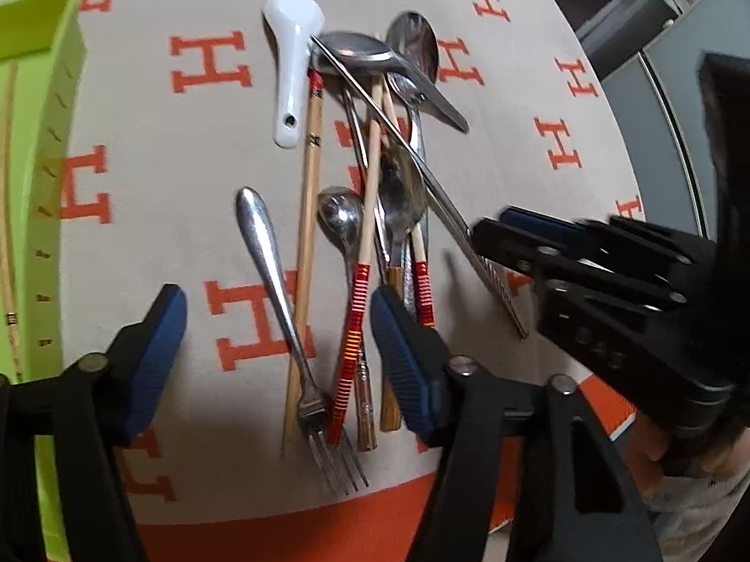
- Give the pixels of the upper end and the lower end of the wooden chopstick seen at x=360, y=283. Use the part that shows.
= x=376, y=119 and x=331, y=444
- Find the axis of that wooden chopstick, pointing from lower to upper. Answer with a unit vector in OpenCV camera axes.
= (0.12, -0.99, 0.11)
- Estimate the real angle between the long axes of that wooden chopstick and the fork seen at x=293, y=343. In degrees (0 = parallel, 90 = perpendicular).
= 27 degrees.
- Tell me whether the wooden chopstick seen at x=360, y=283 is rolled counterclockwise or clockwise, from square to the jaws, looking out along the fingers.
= Clockwise.
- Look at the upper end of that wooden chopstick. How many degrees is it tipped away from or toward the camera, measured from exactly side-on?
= 7 degrees away.
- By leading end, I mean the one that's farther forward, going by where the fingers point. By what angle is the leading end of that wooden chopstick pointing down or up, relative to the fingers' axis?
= 58 degrees up.
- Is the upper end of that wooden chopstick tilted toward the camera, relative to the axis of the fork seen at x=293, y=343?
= No.
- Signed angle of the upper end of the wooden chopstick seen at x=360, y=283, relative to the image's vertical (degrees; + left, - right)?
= -8
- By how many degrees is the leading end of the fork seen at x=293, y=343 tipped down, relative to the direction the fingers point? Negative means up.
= -59
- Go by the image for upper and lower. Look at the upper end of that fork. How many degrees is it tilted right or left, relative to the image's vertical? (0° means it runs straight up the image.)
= 17 degrees left.
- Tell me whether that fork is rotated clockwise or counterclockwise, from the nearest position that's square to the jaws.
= Counterclockwise.
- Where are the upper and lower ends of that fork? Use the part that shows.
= x=246, y=187 and x=342, y=496
